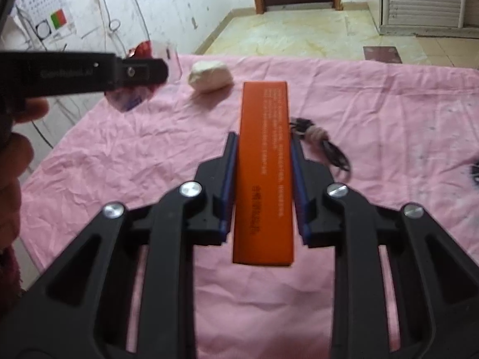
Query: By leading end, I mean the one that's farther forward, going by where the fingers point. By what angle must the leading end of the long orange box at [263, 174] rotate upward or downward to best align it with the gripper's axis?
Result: Turn it downward by 32 deg
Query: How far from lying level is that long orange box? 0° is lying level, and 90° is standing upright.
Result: 10 deg
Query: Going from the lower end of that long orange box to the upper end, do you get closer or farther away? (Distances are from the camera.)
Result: Farther away
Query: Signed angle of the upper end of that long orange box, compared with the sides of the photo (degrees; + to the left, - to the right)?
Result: -1
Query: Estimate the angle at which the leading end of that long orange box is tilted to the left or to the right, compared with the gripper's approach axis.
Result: To the right by 1 deg
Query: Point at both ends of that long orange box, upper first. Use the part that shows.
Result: [264, 80] and [262, 266]
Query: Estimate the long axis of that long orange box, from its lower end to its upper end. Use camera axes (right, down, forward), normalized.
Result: [0.06, -0.93, 0.37]
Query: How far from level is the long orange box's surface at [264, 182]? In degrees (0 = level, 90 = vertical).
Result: 13 deg
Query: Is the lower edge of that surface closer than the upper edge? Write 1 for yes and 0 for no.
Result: 1
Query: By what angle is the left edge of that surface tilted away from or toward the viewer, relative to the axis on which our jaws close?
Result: Away from the viewer by 2 deg
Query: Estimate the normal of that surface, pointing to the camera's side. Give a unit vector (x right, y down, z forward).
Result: [-0.11, -0.37, -0.92]
